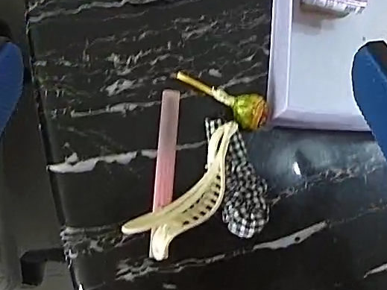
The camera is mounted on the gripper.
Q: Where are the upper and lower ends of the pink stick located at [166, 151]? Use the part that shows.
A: [171, 89] and [161, 212]
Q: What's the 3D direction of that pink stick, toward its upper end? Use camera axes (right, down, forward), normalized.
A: [0.05, -0.98, 0.20]
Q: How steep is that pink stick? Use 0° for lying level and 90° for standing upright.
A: 5°
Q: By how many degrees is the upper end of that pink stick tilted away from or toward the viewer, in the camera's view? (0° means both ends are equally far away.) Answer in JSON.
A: {"direction": "away", "degrees": 11}
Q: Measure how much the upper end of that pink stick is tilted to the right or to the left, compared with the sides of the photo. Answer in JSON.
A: {"direction": "right", "degrees": 4}
